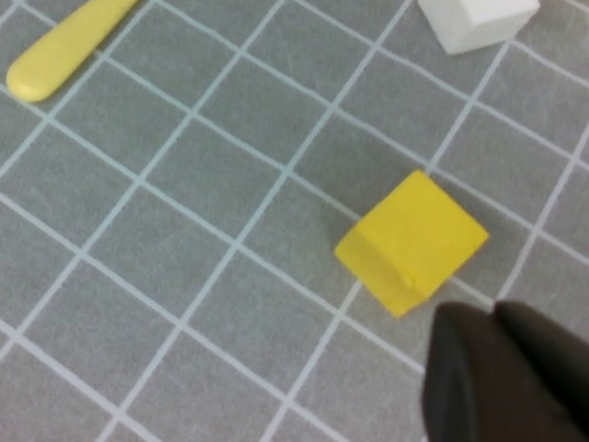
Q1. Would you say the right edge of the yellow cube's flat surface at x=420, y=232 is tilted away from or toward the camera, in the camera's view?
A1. away from the camera

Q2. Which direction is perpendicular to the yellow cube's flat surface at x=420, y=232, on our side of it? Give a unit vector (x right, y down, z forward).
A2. x=0.19, y=-0.31, z=-0.93

